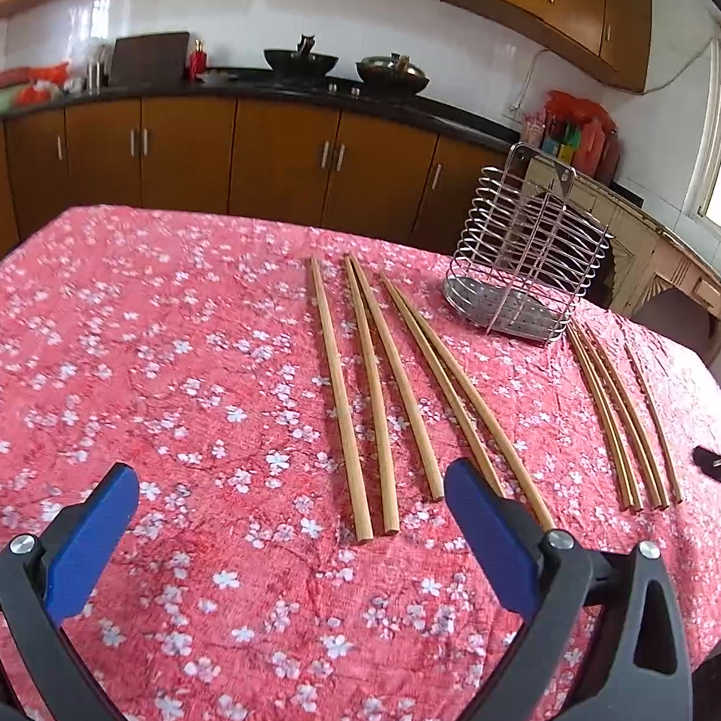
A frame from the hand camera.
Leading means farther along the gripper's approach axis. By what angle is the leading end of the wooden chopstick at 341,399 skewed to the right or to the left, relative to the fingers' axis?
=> To the left by 3 degrees
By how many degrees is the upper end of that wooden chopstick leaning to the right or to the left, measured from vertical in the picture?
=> To the left by 10 degrees
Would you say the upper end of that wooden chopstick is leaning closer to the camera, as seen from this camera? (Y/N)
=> N
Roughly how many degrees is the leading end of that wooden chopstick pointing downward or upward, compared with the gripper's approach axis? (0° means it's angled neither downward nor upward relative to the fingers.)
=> Upward by 27 degrees
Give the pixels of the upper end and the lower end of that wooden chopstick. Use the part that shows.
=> 313,257 and 365,541
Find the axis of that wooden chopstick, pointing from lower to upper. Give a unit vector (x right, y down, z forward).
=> x=-0.18, y=-0.68, z=0.71
